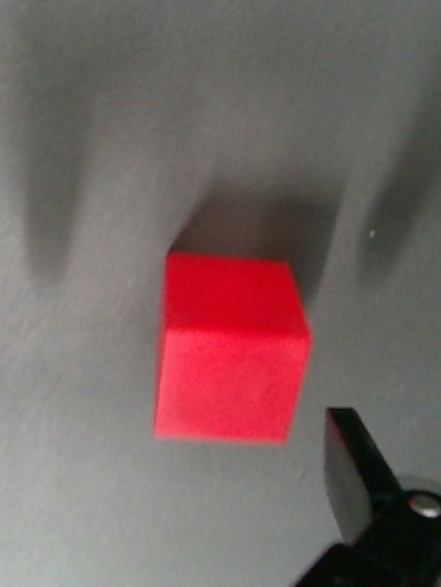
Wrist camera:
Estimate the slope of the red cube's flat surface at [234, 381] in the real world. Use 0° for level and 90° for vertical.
3°.

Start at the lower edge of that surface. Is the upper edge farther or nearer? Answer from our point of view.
Nearer.

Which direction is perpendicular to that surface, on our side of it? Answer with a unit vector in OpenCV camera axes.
(0.09, 0.53, -0.84)

